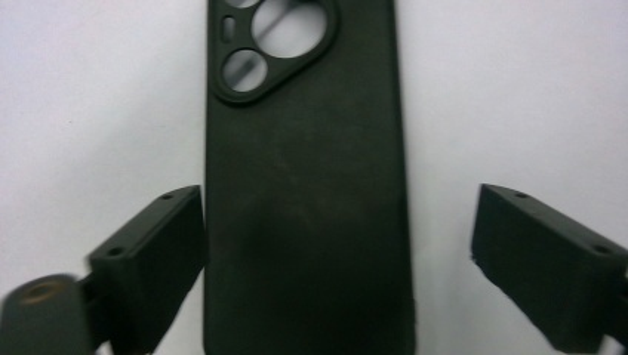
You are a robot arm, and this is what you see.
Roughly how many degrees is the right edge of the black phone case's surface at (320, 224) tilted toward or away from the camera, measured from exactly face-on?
8° toward

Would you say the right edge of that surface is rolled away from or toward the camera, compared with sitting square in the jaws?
Toward

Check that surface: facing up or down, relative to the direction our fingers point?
Up

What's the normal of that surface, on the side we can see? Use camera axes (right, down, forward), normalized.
(-0.15, -0.17, -0.97)

